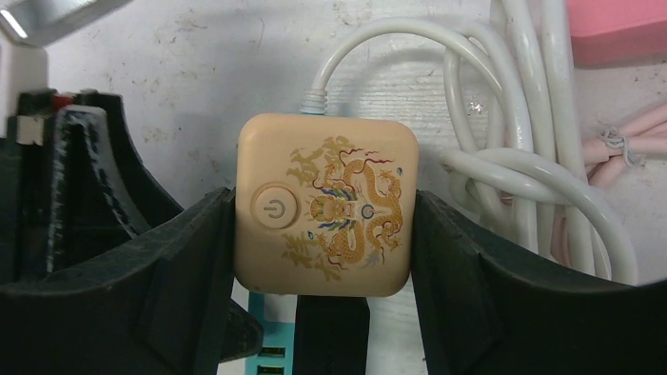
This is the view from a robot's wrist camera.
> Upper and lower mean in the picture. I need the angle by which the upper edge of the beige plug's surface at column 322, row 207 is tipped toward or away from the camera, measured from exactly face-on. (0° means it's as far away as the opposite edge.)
Toward by 7 deg.
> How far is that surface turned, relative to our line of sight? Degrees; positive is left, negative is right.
-1
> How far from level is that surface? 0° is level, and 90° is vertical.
21 deg.
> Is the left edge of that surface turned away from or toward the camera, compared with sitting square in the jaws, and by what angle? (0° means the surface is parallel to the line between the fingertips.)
Toward by 1 deg.
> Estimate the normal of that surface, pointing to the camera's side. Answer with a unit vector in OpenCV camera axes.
[0.04, 0.08, -1.00]
